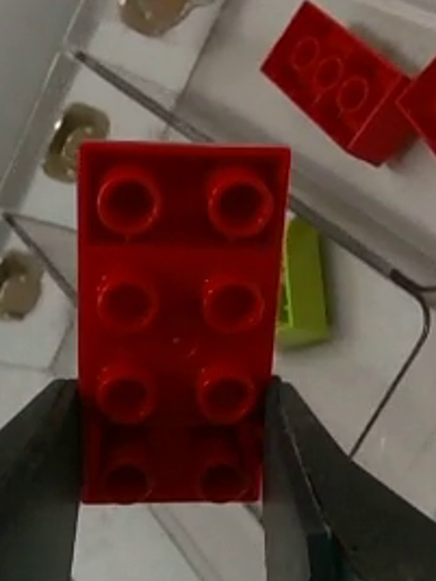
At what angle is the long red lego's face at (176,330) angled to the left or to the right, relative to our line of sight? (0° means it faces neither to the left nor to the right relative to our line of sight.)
1° right
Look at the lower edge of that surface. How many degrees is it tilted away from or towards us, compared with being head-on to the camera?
20° away
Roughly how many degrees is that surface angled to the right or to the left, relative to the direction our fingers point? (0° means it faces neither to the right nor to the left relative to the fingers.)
3° right
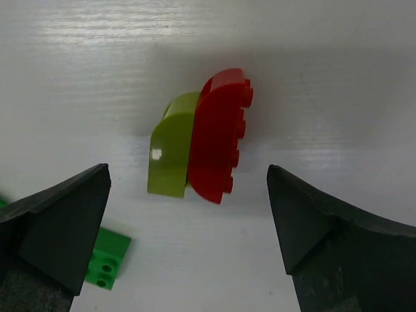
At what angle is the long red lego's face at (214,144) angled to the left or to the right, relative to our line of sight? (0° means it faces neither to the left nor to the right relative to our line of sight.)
1° left
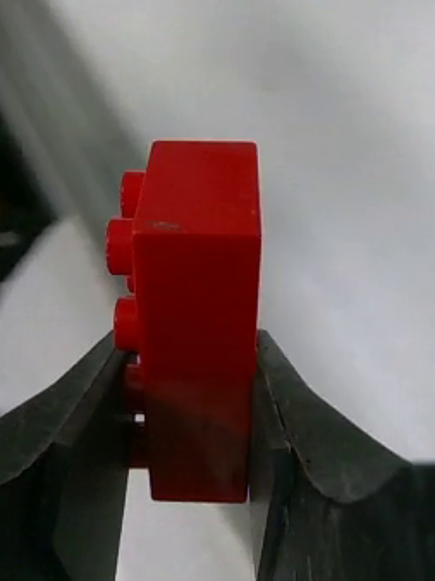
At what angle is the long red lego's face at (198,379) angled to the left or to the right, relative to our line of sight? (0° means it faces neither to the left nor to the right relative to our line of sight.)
6° left
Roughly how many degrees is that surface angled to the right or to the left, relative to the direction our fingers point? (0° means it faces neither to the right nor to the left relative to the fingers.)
3° left
